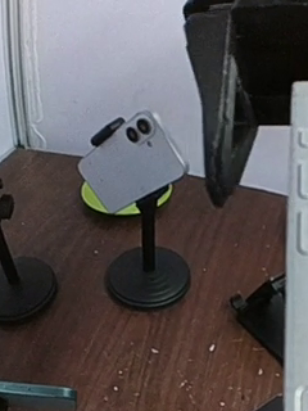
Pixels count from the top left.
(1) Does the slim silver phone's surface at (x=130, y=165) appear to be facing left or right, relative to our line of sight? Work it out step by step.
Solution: Normal (right, down, forward): x=-0.60, y=0.54, z=-0.59
Result: left
